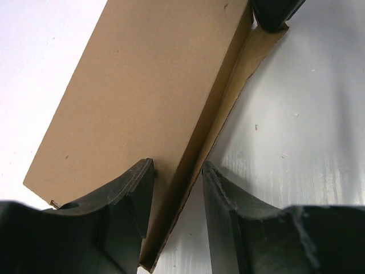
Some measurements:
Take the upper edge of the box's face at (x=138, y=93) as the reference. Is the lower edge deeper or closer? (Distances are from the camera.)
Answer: Closer
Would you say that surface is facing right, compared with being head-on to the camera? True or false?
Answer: False
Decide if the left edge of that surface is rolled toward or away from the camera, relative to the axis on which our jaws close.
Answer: Away
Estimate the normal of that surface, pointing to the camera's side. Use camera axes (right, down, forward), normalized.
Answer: x=-0.33, y=-0.18, z=-0.93
